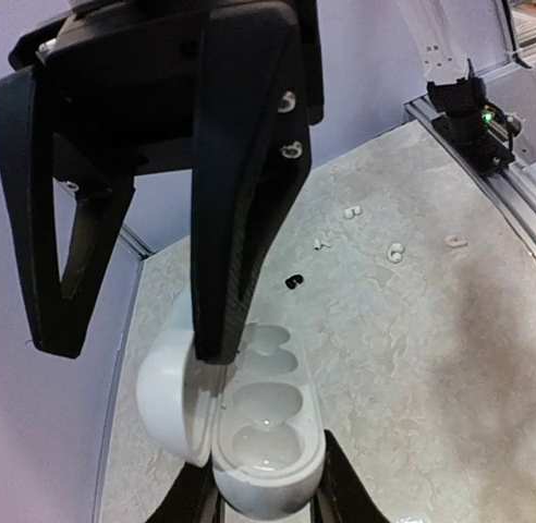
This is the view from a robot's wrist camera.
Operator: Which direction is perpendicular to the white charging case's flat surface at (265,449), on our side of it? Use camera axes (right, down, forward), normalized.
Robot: [-0.06, -0.90, -0.43]
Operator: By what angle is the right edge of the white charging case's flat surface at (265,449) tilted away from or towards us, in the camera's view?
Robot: Towards by 4°
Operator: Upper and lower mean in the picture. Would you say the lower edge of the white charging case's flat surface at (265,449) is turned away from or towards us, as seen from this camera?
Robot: Towards
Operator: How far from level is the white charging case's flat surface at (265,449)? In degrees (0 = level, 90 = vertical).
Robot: 33°
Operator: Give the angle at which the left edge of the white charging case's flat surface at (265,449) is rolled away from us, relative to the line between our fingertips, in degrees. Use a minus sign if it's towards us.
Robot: 4
